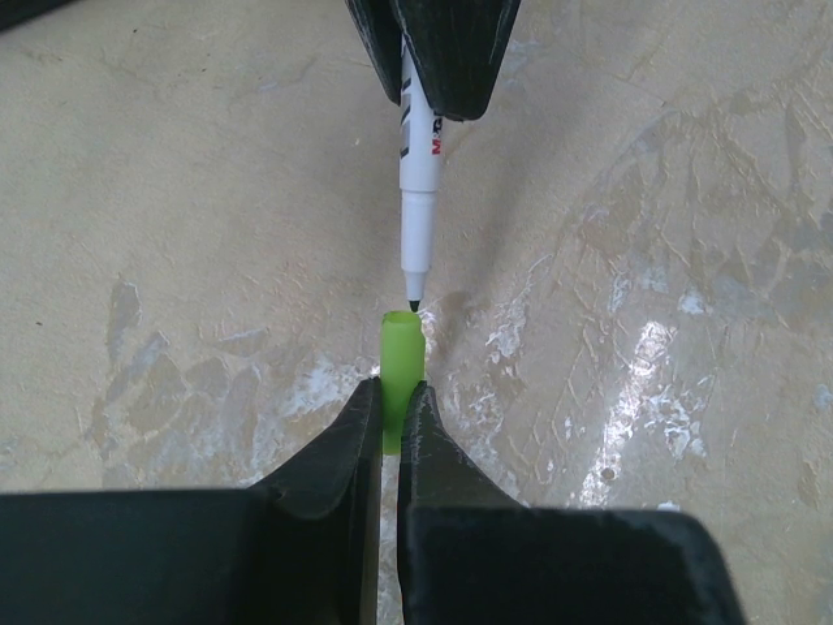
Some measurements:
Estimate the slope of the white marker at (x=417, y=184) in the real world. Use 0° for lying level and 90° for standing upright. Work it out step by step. Ends: upper (x=419, y=42); lower (x=416, y=310)
Axis, lower to upper (right, down, forward): (0.01, -0.90, -0.44)
Up: (-0.09, -0.25, -0.96)
Result: 41 degrees.
